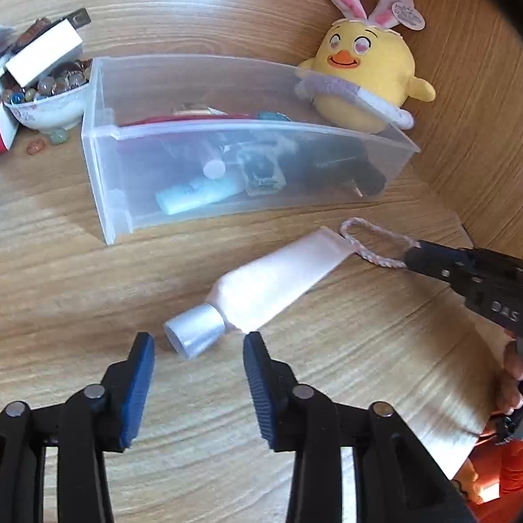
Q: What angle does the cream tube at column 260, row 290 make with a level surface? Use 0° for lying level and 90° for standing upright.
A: 5°.
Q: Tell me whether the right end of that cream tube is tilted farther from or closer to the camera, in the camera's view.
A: Farther.
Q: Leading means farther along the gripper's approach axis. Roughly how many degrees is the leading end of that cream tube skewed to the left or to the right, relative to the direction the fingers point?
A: 57° right.
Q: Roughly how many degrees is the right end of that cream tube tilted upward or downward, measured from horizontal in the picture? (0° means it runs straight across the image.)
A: 32° up.
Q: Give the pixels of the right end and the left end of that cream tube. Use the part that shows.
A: column 346, row 233 and column 170, row 344
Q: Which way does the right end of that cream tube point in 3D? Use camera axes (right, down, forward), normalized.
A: (0.68, -0.37, 0.63)
